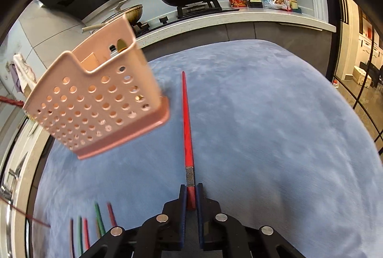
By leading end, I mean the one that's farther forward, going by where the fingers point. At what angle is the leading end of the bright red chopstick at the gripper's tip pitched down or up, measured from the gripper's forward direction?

42 deg up.

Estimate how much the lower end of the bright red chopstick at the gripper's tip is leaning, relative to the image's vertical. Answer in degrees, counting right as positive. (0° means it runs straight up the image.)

4

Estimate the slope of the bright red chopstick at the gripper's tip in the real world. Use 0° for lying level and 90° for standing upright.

1 deg.

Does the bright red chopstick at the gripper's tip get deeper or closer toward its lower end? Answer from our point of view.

Closer.

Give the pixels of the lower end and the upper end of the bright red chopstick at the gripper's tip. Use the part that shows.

193,210 and 183,71

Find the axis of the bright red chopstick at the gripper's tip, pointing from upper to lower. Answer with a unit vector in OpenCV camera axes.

(0.07, 0.73, -0.68)

